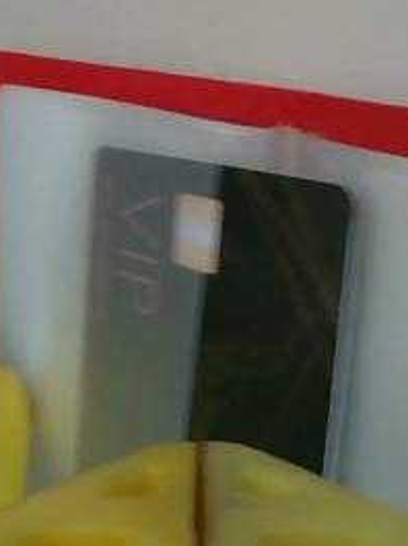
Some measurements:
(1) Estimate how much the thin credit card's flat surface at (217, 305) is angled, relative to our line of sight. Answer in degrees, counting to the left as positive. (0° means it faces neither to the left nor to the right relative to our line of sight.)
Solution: 40
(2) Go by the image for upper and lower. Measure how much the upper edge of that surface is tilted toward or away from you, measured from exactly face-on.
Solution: Toward by 9°
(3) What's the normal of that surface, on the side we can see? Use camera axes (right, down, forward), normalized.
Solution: x=-0.65, y=0.09, z=-0.76
